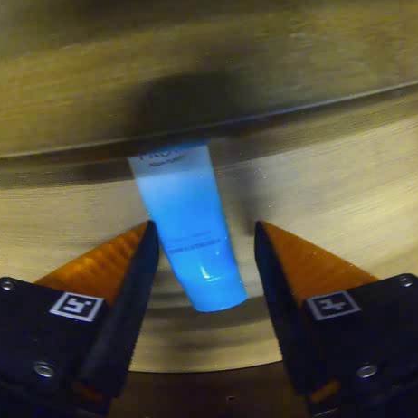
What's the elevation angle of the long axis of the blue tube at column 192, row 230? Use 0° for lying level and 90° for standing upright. 2°
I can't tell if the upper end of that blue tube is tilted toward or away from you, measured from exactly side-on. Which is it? toward
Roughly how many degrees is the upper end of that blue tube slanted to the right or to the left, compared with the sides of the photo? 18° left
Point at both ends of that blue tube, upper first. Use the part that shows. column 167, row 147 and column 221, row 310
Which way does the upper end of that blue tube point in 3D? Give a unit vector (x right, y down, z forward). (-0.24, -0.93, -0.26)
